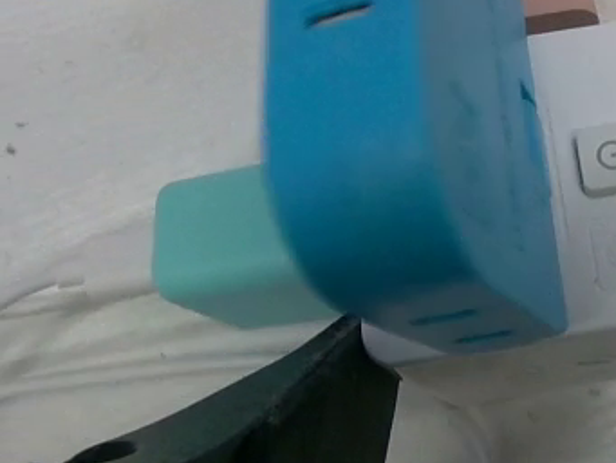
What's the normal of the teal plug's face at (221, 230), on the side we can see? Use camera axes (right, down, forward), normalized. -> x=-0.34, y=-0.27, z=-0.90
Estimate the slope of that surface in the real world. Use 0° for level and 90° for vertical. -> 17 degrees.
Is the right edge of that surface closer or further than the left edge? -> Closer.
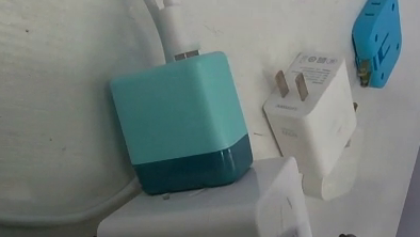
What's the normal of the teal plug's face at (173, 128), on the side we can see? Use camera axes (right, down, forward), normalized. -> x=-0.33, y=0.15, z=-0.93
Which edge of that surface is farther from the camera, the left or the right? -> Left.
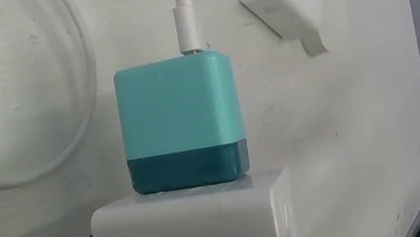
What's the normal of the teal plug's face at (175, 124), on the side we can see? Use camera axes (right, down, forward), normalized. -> x=-0.20, y=-0.07, z=-0.98
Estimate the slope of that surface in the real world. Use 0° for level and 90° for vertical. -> 60 degrees.
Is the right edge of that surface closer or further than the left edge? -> Closer.
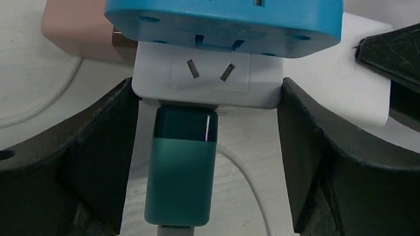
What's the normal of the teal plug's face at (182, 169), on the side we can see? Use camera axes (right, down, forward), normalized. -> x=0.19, y=0.04, z=-0.98
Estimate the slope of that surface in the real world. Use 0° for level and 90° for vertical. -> 14 degrees.
